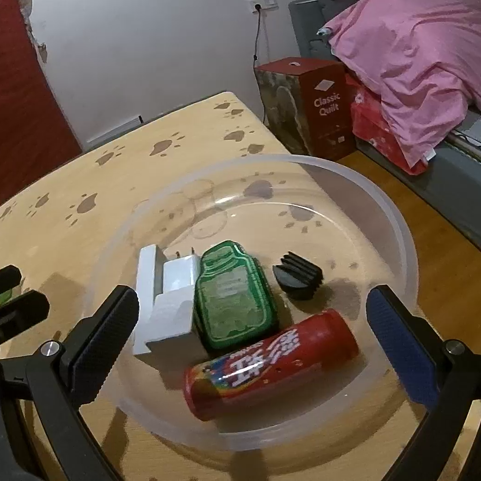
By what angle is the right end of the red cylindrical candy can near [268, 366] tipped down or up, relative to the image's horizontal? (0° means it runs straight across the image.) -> Up by 22 degrees
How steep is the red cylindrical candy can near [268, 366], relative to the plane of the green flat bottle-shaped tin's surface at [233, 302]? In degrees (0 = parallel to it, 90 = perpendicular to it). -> 12 degrees
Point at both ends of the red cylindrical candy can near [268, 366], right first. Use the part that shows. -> [349, 327] and [183, 396]
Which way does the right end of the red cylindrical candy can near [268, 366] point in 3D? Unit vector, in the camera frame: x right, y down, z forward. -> x=0.92, y=-0.39, z=0.02
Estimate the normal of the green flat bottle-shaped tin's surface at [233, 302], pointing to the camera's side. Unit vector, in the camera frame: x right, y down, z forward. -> x=-0.40, y=-0.46, z=-0.80
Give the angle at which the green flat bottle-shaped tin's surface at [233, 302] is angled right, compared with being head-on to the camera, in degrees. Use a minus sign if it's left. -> -26
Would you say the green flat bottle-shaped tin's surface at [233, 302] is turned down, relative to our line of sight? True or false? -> False
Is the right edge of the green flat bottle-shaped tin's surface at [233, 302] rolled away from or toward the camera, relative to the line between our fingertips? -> Toward the camera
